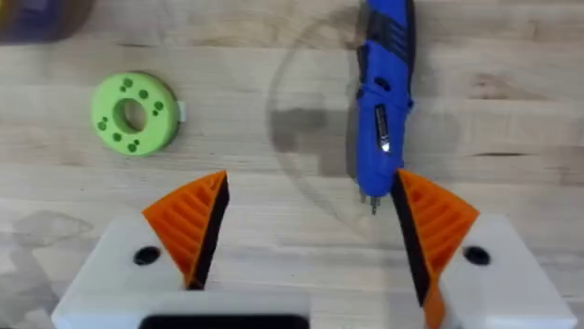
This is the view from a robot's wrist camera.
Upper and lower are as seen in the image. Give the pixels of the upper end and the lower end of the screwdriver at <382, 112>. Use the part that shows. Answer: <393, 0> and <372, 214>
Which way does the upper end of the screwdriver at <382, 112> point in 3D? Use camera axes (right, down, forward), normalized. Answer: x=0.04, y=-0.97, z=-0.23
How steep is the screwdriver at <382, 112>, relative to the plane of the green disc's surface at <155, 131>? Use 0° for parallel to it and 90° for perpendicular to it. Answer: 2 degrees
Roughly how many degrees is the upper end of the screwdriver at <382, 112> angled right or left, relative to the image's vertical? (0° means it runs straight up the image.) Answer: right by 6 degrees
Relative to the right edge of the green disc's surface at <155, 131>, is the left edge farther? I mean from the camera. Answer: yes
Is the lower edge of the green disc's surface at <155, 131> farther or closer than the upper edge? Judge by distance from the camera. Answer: farther
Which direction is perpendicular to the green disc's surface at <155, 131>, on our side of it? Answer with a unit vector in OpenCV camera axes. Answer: x=-0.11, y=0.26, z=-0.96
